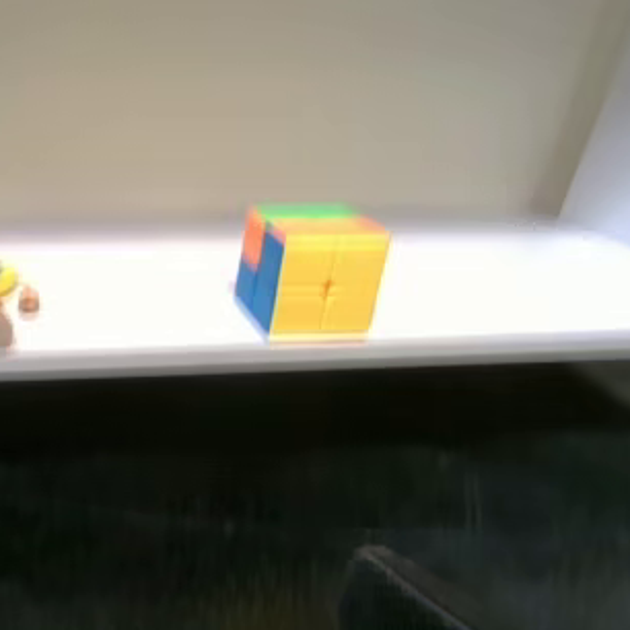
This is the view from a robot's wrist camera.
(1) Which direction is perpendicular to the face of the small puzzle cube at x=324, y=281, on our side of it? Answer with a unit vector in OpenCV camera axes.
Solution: (0.38, 0.37, -0.85)
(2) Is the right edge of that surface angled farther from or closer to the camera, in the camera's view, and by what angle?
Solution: Farther by 25°
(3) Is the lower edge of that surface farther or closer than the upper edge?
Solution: Farther
